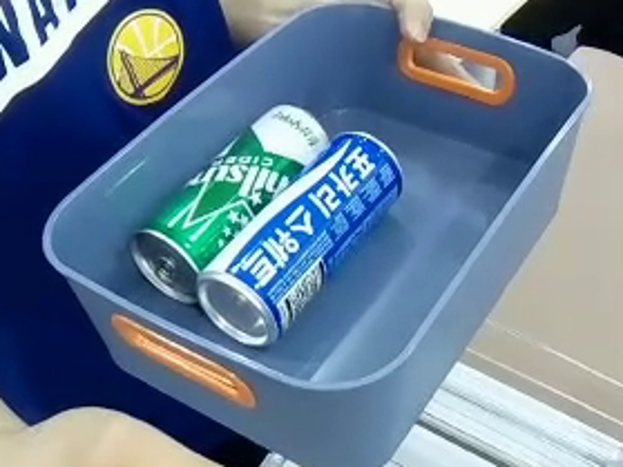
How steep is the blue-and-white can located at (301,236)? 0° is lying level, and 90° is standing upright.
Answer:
2 deg
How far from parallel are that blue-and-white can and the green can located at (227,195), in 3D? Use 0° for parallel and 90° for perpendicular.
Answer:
1 deg
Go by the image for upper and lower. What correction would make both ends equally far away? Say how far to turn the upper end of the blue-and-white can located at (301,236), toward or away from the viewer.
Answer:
turn it 33 deg toward the viewer
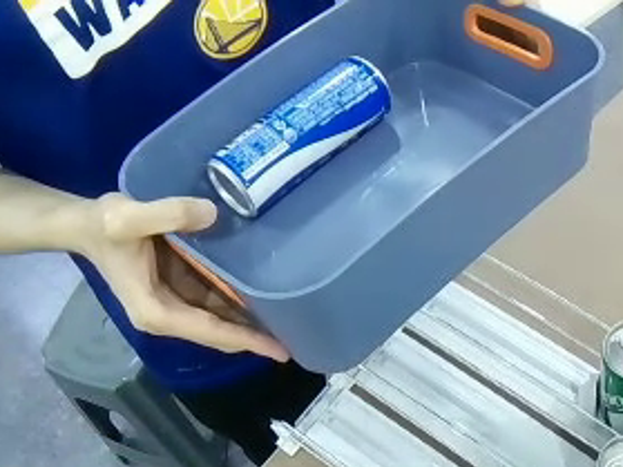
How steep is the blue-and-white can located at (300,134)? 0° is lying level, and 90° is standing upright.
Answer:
2 deg
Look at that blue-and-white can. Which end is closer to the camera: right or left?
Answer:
left
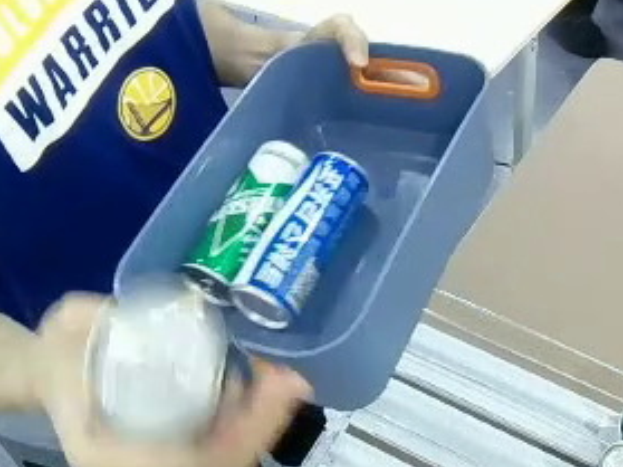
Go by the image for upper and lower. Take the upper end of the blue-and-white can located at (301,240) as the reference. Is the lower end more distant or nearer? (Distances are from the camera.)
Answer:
nearer
